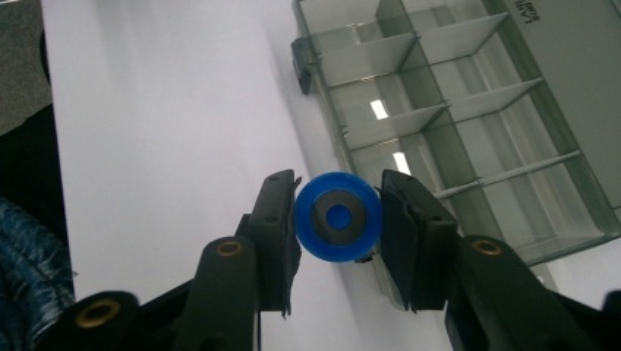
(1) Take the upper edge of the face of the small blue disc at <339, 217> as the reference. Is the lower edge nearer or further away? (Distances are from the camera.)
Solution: further away
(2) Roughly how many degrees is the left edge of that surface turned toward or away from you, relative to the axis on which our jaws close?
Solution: 2° away
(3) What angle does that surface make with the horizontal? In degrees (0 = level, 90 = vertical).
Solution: 20°
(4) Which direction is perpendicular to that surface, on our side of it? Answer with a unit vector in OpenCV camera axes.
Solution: [-0.02, 0.09, -1.00]
